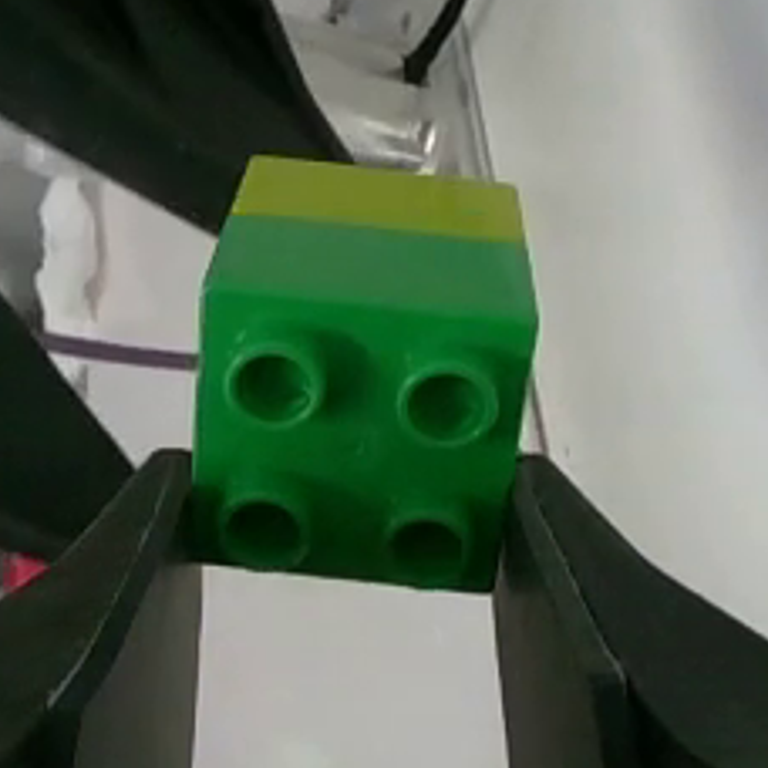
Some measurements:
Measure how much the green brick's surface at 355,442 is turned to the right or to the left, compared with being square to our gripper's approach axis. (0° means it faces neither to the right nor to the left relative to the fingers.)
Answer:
3° to the left.
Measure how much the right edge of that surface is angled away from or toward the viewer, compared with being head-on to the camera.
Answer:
3° toward the viewer.
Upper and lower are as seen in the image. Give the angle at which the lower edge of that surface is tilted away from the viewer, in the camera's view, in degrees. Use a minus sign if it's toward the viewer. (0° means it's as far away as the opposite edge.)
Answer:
30
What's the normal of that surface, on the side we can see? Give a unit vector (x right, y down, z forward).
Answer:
x=-0.03, y=0.46, z=-0.89
